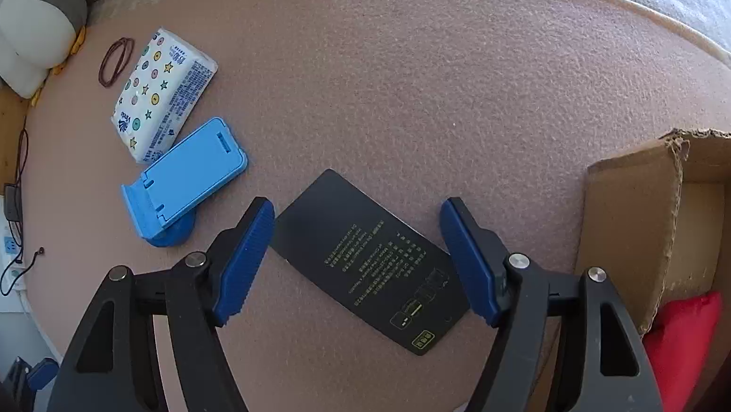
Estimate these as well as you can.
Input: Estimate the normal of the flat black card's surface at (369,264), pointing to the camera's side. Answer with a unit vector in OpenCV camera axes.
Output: [-0.18, 0.02, -0.98]
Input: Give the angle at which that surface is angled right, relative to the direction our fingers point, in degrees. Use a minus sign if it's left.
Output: -14
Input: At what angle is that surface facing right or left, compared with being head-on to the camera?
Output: 10° left.
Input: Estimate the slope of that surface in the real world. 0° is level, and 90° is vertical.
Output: 0°.
